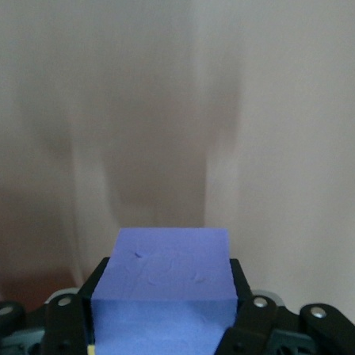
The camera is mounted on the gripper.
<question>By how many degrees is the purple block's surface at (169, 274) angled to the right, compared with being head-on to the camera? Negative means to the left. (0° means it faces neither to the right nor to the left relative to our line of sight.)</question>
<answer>0</answer>
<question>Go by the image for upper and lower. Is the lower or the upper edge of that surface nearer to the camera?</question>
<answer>lower</answer>
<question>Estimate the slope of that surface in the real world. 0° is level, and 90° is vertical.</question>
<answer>90°</answer>
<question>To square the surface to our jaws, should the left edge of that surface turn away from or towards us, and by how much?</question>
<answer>turn it 3° away from us</answer>
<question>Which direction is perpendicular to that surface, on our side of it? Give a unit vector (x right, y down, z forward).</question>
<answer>(0.02, -0.94, -0.34)</answer>
